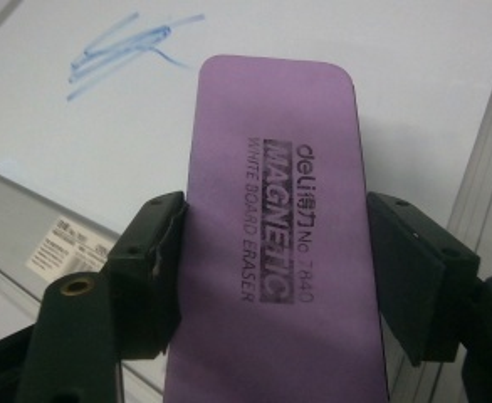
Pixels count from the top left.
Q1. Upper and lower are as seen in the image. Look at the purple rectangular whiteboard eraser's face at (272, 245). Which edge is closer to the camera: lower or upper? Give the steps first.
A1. Normal (right, down, forward): [0.02, -0.38, -0.93]
Result: Lower.

